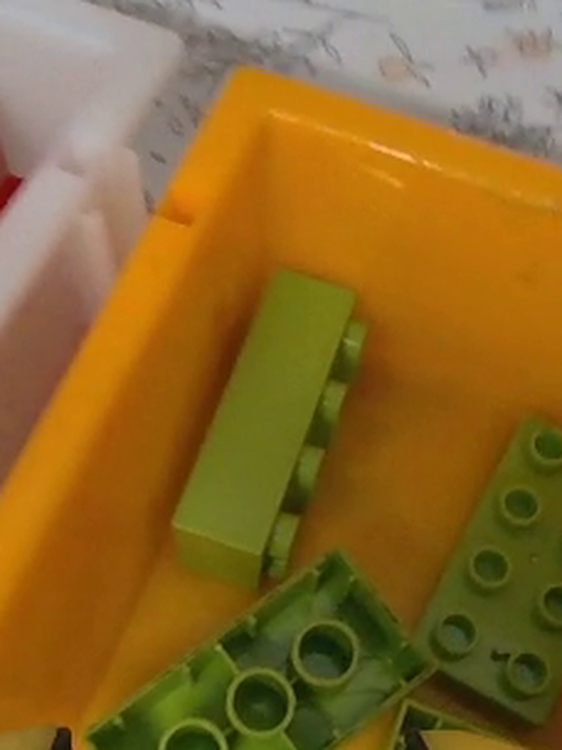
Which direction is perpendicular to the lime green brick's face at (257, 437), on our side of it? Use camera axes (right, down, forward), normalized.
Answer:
(-0.08, -0.48, -0.87)
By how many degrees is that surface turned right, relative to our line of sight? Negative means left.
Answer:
-6
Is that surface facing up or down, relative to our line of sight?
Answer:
up
